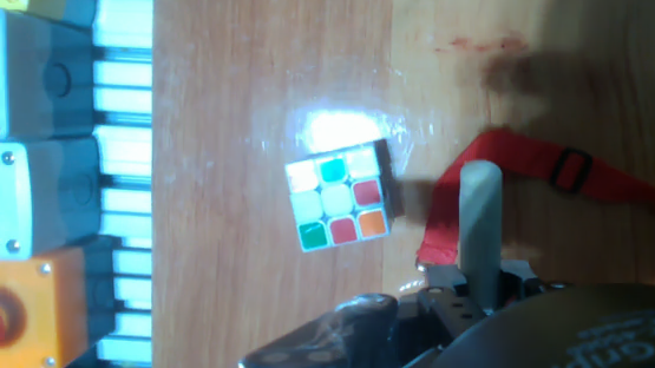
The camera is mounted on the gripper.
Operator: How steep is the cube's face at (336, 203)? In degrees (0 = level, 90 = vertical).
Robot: 1 deg
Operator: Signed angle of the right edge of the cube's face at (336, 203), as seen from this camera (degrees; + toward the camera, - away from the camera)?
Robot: 8
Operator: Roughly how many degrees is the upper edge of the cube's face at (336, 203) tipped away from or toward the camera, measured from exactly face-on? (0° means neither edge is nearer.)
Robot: toward the camera by 9 deg
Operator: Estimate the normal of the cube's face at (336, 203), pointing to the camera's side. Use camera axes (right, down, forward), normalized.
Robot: [-0.15, 0.11, -0.98]
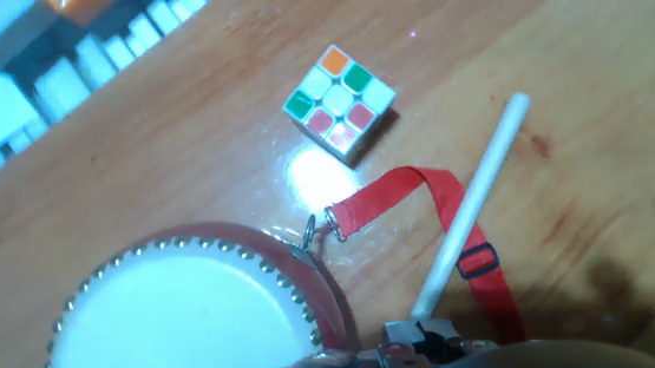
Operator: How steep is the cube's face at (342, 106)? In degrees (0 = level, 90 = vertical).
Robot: 0 deg
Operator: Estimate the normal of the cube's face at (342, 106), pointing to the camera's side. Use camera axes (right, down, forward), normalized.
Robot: [-0.07, -0.09, -0.99]
